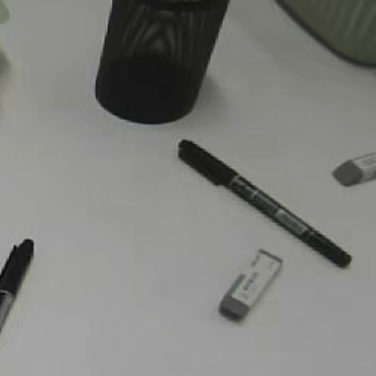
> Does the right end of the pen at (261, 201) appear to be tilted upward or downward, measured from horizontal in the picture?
down
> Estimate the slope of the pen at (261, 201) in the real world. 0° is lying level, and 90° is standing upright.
1°
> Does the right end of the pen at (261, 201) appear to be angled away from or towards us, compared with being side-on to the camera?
towards
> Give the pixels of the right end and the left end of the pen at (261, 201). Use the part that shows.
(350, 263) and (178, 144)
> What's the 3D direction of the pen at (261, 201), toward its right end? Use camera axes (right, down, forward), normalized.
[0.73, 0.58, -0.37]
